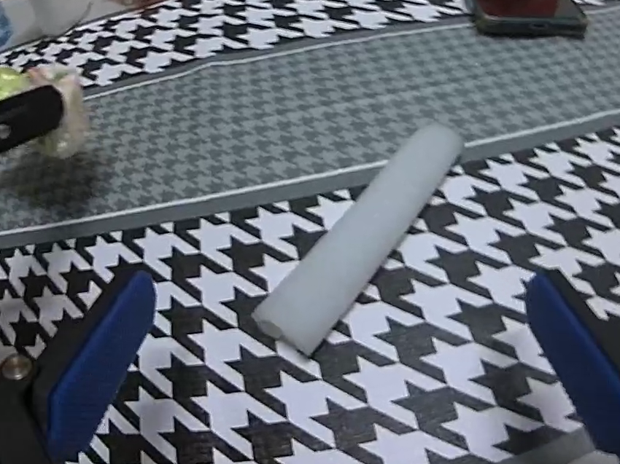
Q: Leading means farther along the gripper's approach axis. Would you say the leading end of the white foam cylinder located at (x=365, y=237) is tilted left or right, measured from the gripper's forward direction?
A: Right.
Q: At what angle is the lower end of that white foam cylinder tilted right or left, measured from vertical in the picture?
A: Left by 40 degrees.
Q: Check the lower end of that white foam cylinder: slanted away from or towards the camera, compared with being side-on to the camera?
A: Towards.
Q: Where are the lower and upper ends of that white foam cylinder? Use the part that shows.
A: (x=275, y=342) and (x=451, y=129)
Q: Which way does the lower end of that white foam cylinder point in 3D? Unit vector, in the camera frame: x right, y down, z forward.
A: (-0.63, 0.68, -0.39)
